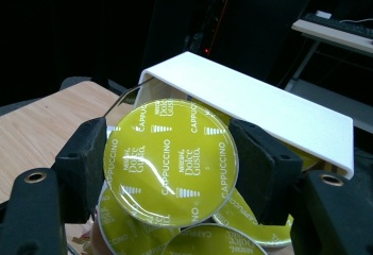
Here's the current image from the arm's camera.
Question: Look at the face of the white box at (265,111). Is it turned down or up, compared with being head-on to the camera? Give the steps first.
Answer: Normal (right, down, forward): [0.25, -0.76, -0.60]
Result: Up

